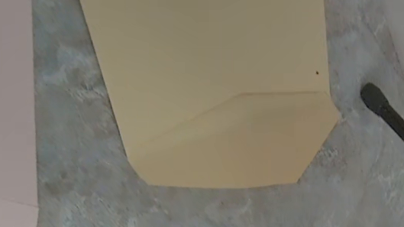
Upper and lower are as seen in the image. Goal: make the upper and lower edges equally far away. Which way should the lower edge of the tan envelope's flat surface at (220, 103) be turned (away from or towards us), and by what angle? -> turn it 2° towards us
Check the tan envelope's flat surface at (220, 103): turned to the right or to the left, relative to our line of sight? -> to the right
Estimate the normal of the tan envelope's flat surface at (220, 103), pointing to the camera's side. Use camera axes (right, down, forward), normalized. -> x=0.65, y=0.03, z=-0.76
